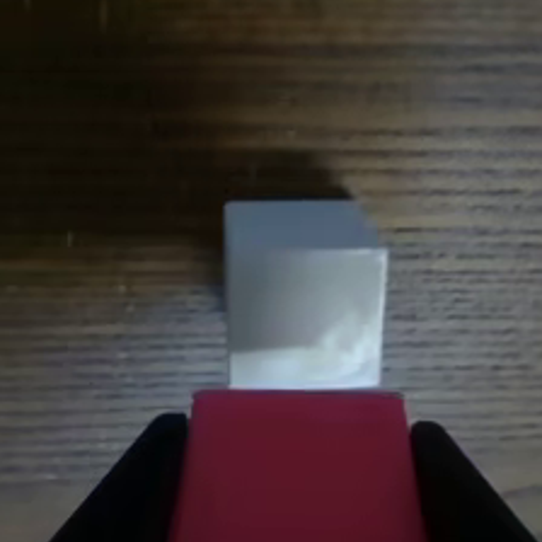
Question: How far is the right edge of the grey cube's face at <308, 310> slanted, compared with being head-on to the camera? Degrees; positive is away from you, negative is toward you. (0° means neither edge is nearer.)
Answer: 5

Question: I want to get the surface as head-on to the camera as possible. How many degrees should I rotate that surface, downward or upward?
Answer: turn it 23° upward

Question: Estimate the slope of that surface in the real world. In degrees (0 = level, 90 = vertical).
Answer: 4°

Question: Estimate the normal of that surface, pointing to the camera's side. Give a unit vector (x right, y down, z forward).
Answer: x=0.04, y=0.34, z=-0.94

